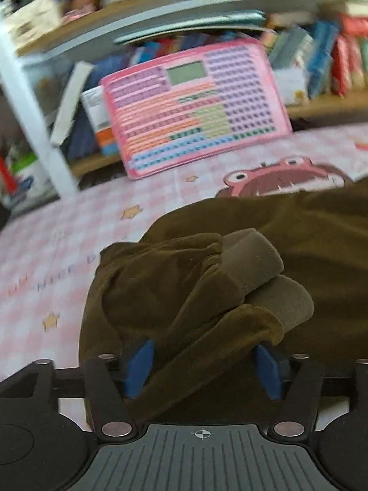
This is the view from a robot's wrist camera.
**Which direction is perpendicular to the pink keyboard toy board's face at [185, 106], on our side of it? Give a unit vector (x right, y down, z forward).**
x=0.00, y=0.21, z=-0.98

